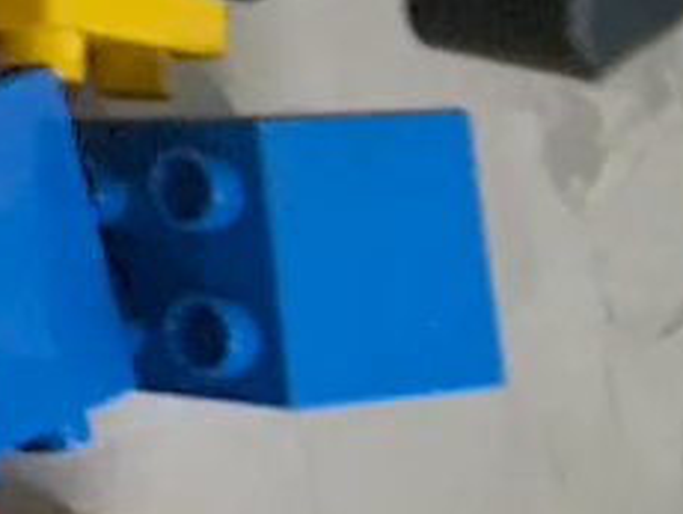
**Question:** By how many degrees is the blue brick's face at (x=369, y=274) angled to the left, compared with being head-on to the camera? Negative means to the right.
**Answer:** -54

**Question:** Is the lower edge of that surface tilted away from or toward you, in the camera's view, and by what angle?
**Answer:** away from me by 2°

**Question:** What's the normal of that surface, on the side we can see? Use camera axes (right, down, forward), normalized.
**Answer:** (0.80, 0.01, -0.60)

